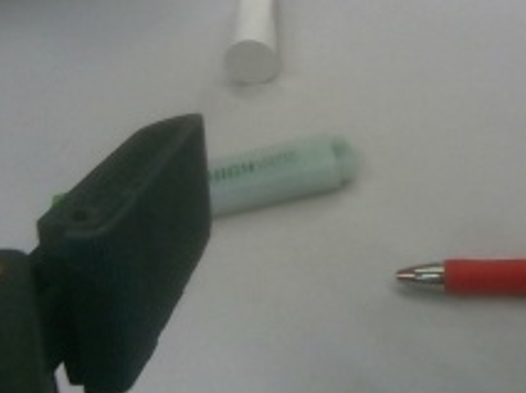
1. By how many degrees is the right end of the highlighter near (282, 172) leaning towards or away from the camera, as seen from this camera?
Towards the camera by 2 degrees.
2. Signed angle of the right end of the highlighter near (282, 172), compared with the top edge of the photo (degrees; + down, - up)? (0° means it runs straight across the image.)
-14
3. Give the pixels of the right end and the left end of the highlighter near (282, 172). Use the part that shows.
(354, 155) and (208, 190)
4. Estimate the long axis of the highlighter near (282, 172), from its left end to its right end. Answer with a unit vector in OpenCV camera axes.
(0.97, -0.23, -0.08)
